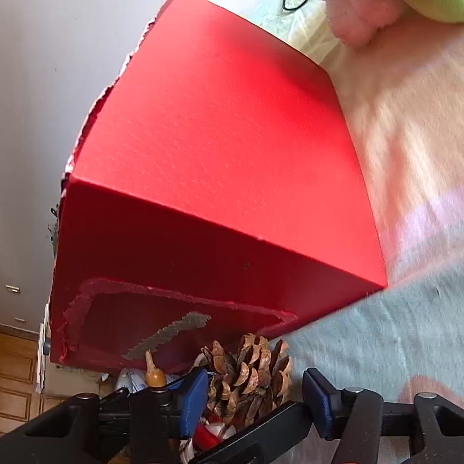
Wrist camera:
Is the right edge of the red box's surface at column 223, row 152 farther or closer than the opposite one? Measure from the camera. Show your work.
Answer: Normal (right, down, forward): (0.50, -0.47, -0.72)
Result: Farther
